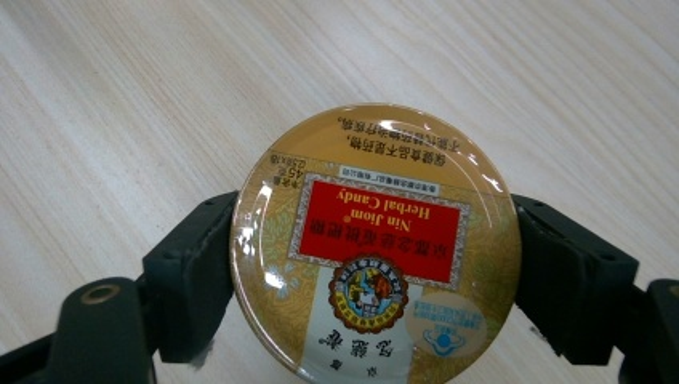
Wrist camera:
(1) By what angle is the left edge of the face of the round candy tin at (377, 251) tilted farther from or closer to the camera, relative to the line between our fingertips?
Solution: 1 degree closer
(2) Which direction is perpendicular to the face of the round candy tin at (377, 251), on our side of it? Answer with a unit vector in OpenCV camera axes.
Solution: x=0.03, y=-0.13, z=-0.99
